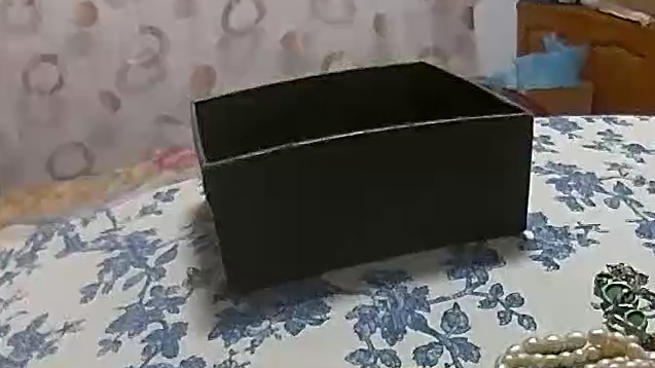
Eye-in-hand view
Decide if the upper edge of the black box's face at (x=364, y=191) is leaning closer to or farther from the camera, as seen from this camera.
Closer

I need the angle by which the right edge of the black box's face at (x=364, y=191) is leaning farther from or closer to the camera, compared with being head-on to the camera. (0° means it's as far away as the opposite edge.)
Farther by 17 deg

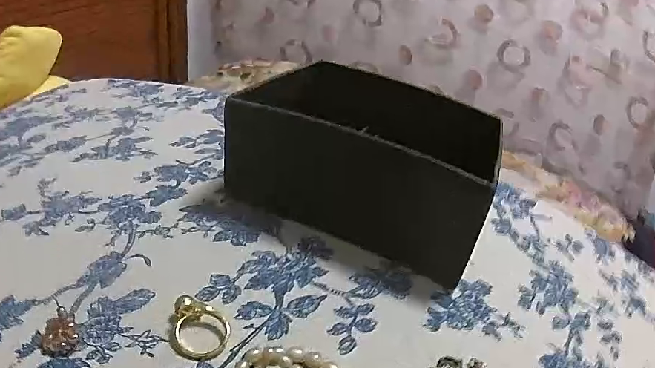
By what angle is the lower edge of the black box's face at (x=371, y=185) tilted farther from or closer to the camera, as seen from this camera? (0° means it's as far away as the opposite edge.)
Farther by 24 deg

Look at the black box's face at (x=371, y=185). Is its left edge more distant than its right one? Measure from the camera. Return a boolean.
True

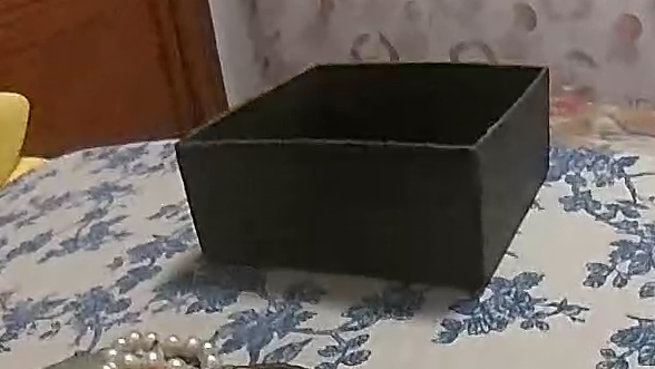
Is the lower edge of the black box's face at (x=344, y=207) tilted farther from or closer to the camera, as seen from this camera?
Farther

